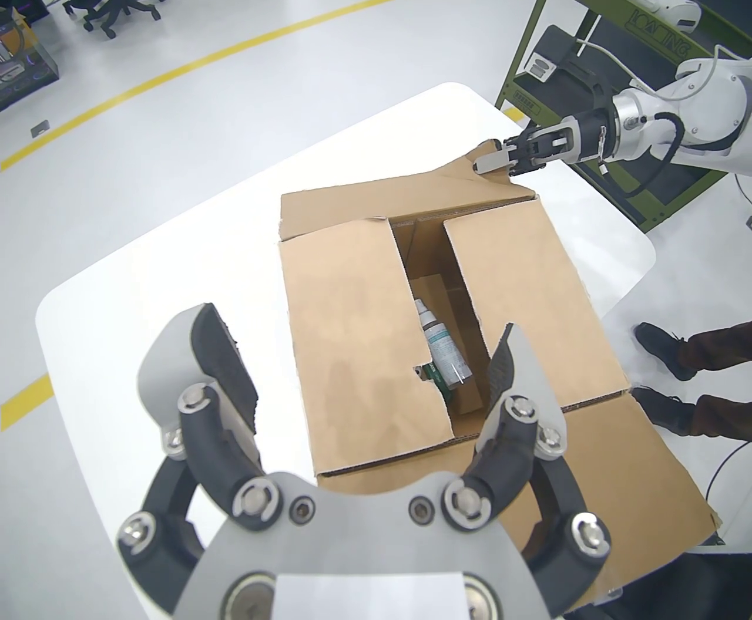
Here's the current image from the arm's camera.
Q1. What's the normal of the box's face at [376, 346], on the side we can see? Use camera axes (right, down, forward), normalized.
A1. (0.03, -0.40, -0.92)

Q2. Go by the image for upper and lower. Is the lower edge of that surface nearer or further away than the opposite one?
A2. Nearer.

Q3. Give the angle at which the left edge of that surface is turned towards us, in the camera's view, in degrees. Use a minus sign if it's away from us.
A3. 2

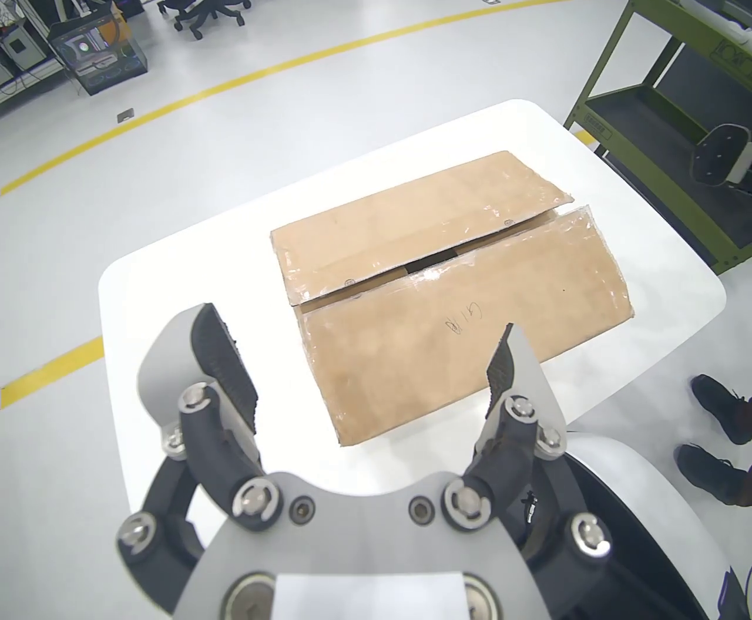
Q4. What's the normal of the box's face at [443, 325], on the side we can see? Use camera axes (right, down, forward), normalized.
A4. (0.04, -0.23, -0.97)

